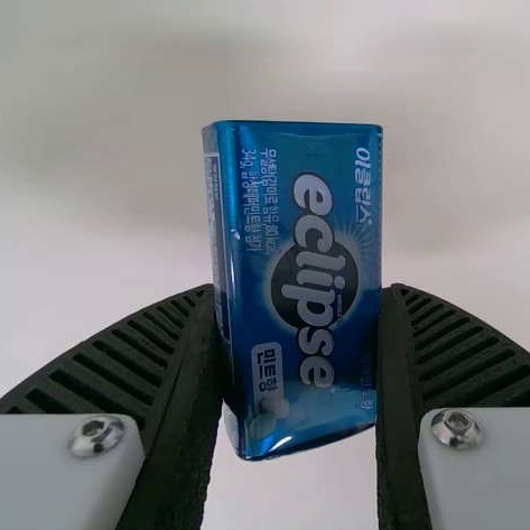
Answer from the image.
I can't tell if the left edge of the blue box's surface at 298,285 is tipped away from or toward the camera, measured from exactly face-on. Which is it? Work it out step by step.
Normal (right, down, forward): [0.21, 0.15, -0.97]
Result: Toward.
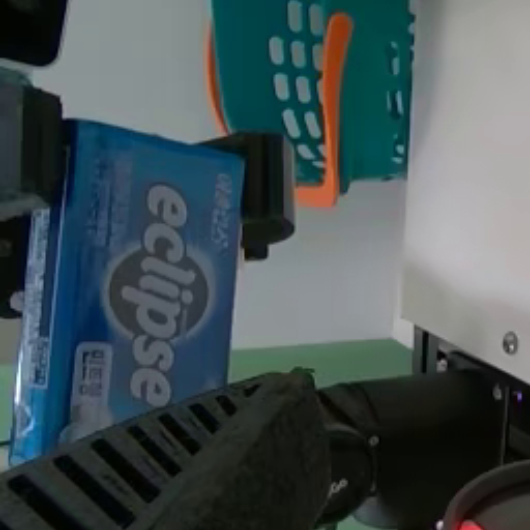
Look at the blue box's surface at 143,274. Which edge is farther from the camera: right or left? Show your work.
Normal (right, down, forward): [0.47, -0.04, -0.88]
Result: Right.
